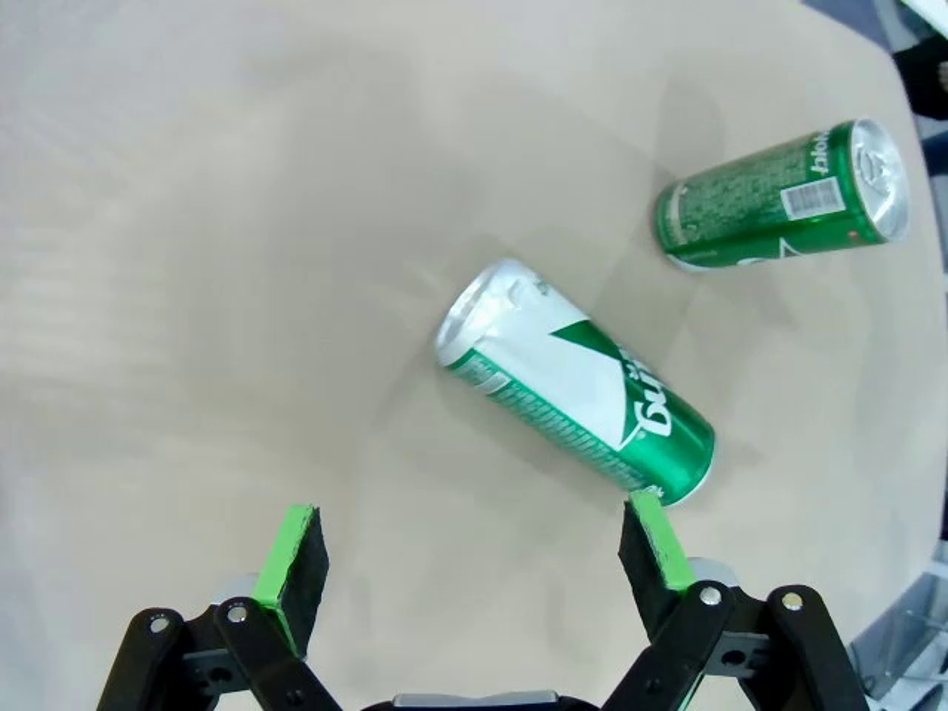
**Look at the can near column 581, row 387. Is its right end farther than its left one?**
yes

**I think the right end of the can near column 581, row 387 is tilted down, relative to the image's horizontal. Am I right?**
yes

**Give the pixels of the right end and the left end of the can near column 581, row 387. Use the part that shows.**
column 703, row 481 and column 458, row 296

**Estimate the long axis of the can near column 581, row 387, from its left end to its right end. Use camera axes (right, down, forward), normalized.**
(0.79, 0.56, 0.23)

